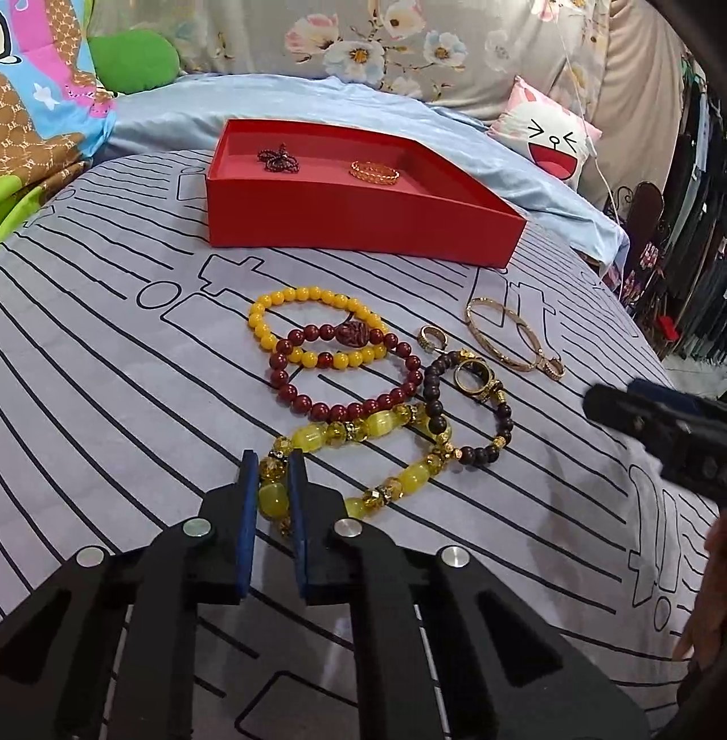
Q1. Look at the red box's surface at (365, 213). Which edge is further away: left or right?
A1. Right.

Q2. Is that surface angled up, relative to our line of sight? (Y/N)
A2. N

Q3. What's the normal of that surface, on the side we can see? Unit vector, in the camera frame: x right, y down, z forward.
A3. x=0.22, y=0.78, z=-0.58

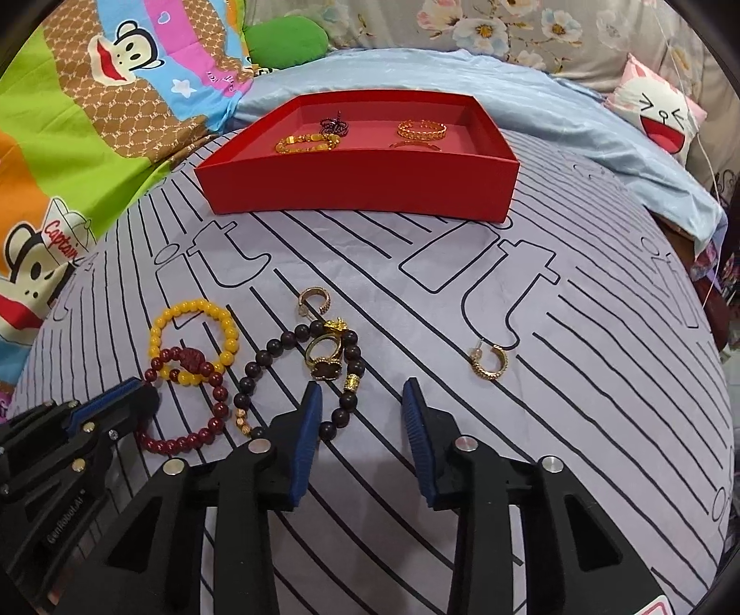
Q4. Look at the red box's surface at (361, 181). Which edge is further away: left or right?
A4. Left.

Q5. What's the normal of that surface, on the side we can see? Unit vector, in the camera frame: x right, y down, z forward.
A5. x=-0.17, y=0.81, z=-0.57

